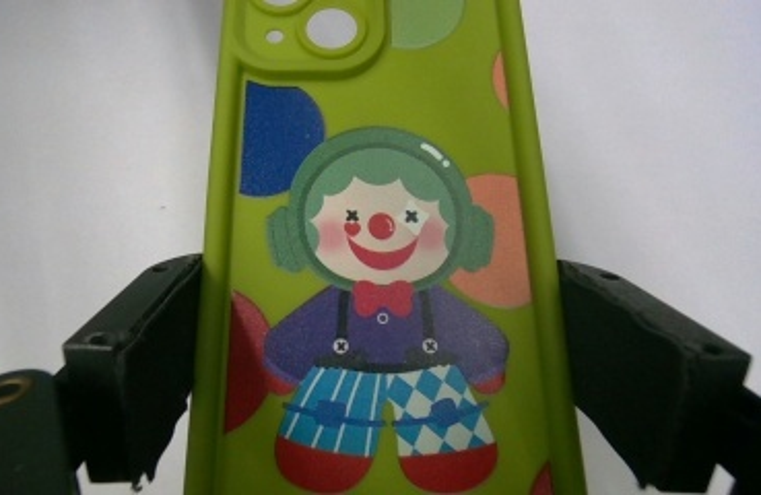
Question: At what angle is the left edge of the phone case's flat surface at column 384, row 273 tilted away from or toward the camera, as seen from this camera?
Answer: toward by 6 deg

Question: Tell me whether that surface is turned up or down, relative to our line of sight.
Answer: up

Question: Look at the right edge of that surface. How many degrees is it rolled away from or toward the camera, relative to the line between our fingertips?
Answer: toward by 2 deg

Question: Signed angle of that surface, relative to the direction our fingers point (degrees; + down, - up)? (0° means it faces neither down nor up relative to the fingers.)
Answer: -31

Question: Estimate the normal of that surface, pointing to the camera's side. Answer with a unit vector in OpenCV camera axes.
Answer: (0.08, -0.25, -0.97)

